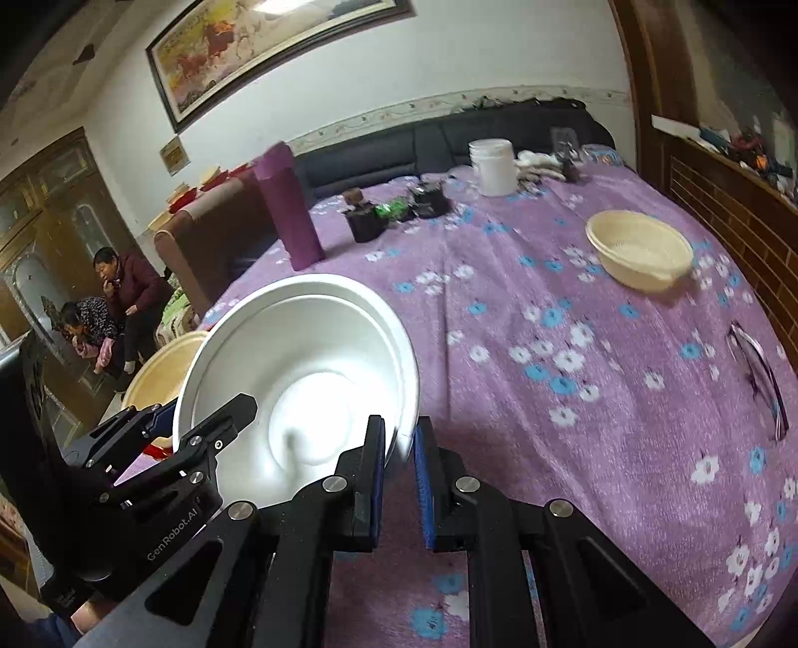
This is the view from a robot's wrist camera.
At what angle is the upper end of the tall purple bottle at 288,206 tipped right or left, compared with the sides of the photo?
Left by 20 degrees.

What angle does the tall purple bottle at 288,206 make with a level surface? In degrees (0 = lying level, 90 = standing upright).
83 degrees.

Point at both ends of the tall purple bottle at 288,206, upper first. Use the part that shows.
267,146 and 310,266

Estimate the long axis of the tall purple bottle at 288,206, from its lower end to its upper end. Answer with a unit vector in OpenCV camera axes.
(-0.22, -0.81, -0.54)

